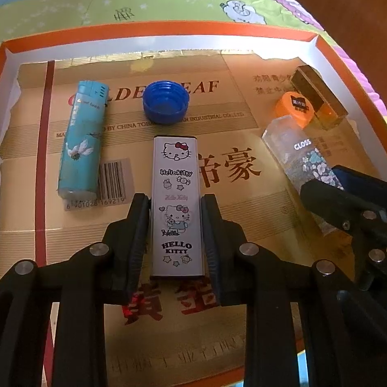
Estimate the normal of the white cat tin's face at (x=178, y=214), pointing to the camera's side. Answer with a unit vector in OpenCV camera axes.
(0.22, -0.40, -0.89)
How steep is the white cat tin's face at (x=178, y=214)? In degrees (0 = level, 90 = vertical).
4 degrees
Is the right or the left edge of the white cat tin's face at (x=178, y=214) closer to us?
left
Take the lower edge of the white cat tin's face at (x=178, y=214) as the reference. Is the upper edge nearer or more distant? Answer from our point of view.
more distant
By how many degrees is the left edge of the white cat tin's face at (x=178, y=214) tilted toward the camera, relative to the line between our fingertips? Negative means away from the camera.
9
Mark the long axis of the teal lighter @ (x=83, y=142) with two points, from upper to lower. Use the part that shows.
(x=93, y=80) and (x=77, y=205)
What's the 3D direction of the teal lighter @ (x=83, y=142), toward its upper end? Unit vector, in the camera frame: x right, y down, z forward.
(-0.11, -0.93, 0.34)
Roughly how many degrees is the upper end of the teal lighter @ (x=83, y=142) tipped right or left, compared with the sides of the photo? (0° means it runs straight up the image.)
8 degrees right
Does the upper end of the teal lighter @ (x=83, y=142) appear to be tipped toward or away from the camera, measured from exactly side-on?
away
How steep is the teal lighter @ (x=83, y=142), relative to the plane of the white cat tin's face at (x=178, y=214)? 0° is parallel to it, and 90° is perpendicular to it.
3 degrees
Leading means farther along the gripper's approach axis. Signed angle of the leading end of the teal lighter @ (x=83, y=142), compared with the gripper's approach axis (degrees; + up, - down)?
41
